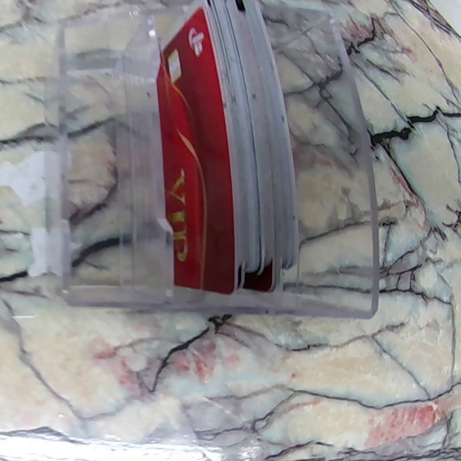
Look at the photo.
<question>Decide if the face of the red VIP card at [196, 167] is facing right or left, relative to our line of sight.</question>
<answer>Left.</answer>
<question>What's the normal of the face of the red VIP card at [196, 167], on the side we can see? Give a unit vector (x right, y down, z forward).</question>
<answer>(-0.83, -0.03, -0.55)</answer>
